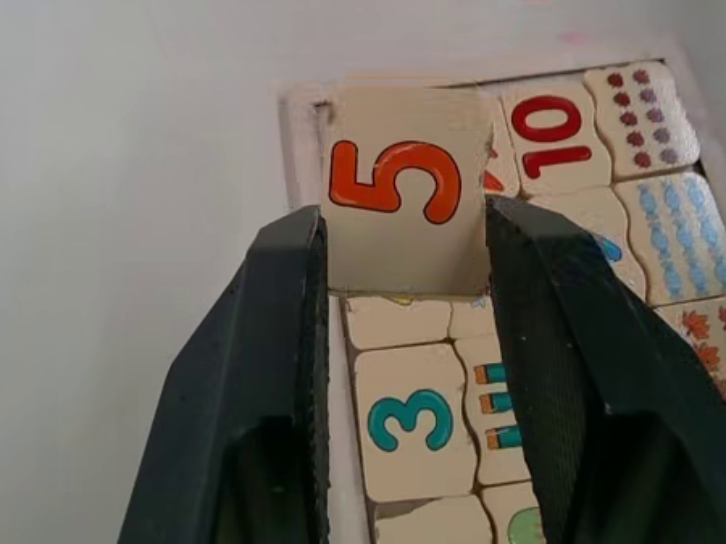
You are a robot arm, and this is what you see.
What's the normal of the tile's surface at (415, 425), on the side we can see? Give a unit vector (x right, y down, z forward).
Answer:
x=-0.02, y=-0.20, z=-0.98
